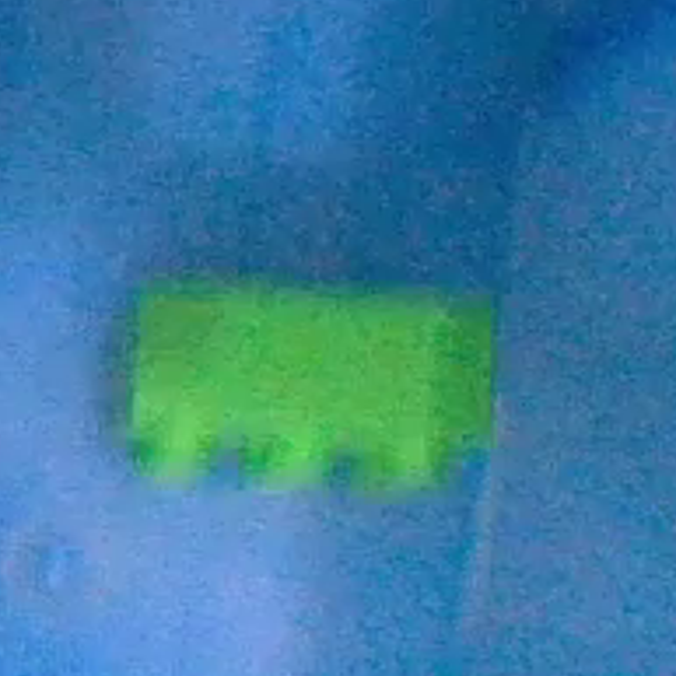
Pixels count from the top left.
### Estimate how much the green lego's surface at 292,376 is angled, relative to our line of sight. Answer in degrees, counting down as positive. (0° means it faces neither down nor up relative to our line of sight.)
-6

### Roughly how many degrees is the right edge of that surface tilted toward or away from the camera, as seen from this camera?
Away by 11°.

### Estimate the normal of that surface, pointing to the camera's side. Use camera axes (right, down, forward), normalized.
(0.22, -0.13, -0.97)

